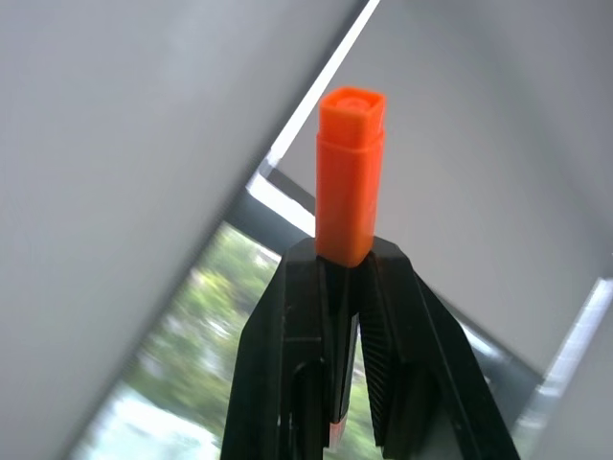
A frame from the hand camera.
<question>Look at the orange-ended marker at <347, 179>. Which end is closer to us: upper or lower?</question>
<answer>the upper end</answer>
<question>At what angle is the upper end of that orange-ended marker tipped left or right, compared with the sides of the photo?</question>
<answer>right by 4 deg</answer>
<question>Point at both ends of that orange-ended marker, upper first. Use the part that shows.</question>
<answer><353, 87> and <341, 266></answer>
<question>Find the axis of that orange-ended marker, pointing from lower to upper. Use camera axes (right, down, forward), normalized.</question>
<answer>[0.01, -0.86, -0.51]</answer>
